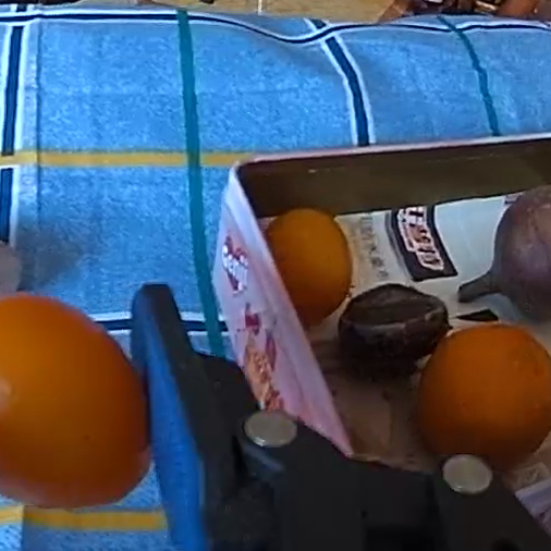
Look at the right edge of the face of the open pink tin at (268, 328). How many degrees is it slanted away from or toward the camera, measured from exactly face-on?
71 degrees toward.
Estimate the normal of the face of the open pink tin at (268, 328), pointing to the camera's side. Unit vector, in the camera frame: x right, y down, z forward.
x=-0.94, y=0.06, z=-0.34
